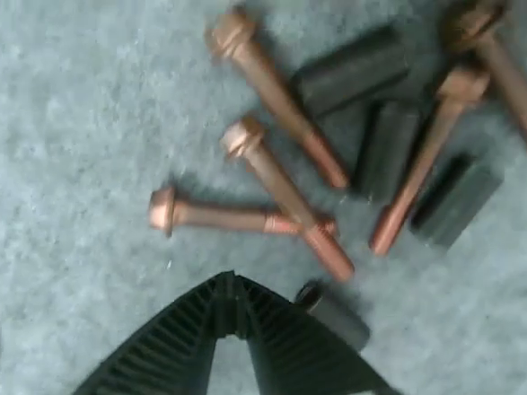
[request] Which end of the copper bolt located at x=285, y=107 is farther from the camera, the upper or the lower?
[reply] lower
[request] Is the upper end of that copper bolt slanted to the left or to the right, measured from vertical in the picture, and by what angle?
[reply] 37° left
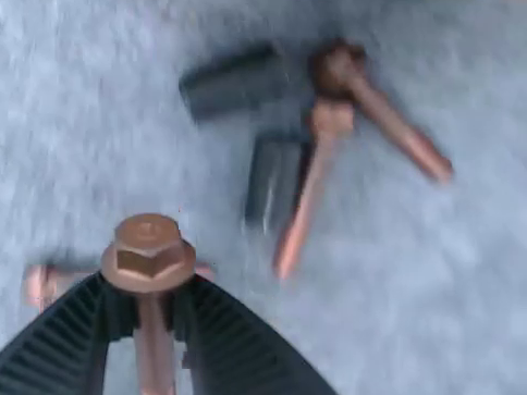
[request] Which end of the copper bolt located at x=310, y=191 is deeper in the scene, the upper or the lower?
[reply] lower
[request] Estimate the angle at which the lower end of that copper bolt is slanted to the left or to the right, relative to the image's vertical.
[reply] 18° left
